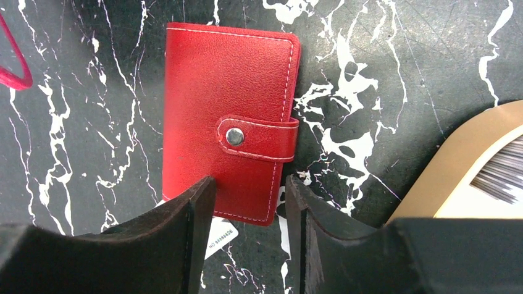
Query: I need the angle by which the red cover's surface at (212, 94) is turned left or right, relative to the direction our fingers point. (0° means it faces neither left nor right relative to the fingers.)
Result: left by 17 deg
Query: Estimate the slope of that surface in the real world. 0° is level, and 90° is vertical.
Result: 3 deg
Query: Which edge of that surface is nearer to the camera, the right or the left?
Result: right
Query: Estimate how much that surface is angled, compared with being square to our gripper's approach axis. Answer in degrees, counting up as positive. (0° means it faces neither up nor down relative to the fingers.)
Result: 34
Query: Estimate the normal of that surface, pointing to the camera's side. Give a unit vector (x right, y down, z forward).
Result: [-0.24, 0.25, -0.94]
